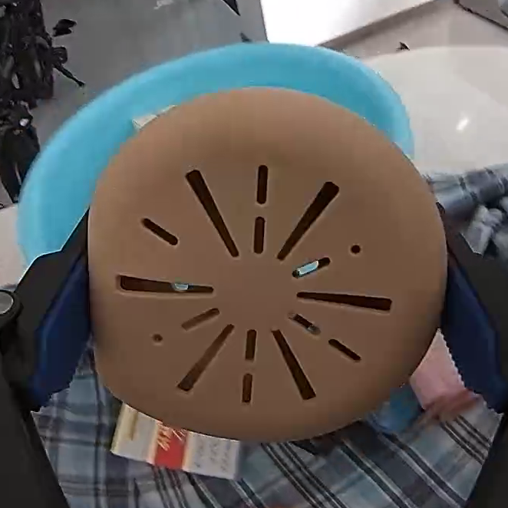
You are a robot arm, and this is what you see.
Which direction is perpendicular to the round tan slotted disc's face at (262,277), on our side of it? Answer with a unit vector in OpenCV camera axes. [-0.05, 0.22, -0.97]
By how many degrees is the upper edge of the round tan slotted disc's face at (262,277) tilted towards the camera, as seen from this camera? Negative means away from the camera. 16
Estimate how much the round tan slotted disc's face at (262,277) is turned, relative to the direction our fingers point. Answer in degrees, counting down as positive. -23
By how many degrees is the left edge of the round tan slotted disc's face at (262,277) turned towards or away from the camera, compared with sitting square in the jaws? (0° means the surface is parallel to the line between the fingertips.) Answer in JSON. {"direction": "away", "degrees": 2}
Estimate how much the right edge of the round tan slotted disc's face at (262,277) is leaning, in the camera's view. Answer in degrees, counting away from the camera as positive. -2
